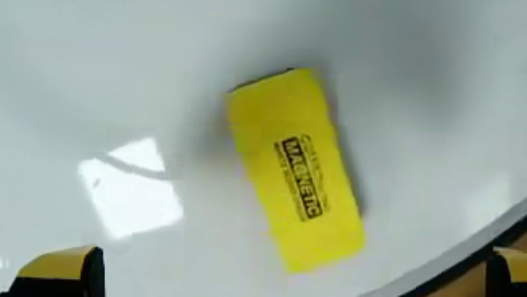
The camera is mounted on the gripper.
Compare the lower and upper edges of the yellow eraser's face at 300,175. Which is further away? Lower
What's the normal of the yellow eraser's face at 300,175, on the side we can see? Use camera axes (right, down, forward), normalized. x=0.05, y=0.18, z=-0.98
